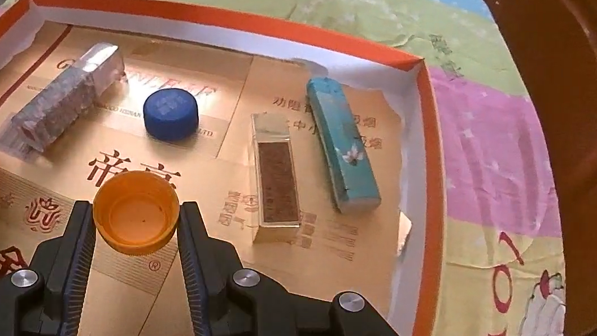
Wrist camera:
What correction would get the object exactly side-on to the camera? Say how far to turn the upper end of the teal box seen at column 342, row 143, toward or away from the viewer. turn it 34 degrees toward the viewer
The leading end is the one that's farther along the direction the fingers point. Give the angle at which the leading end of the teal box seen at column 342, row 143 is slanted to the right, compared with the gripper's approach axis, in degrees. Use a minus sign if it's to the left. 6
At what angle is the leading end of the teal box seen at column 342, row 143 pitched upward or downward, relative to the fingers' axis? 35 degrees up
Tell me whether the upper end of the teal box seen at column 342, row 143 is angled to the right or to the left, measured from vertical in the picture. left
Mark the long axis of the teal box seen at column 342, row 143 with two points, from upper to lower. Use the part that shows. column 318, row 75 and column 361, row 212
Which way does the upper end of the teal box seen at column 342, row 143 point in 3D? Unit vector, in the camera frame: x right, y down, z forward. [-0.18, -0.84, 0.52]
